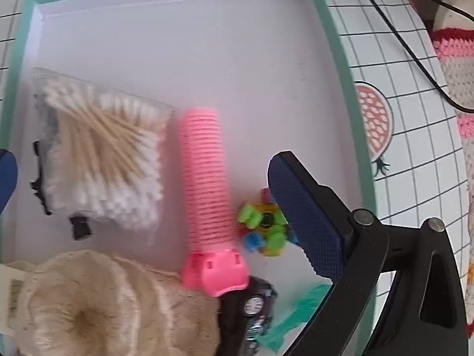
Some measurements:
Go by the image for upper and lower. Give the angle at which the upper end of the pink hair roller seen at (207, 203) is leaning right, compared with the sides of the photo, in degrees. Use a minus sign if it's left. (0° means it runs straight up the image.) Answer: -6
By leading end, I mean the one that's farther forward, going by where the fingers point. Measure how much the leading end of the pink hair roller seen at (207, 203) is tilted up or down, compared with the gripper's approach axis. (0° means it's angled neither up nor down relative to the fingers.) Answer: 45 deg up
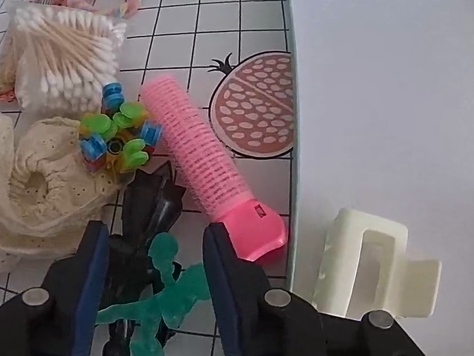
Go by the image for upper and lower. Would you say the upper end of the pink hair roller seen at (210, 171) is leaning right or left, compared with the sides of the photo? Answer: Left
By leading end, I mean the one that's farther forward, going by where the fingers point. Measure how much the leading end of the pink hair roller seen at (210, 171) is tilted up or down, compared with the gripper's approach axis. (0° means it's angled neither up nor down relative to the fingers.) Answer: 36 deg up
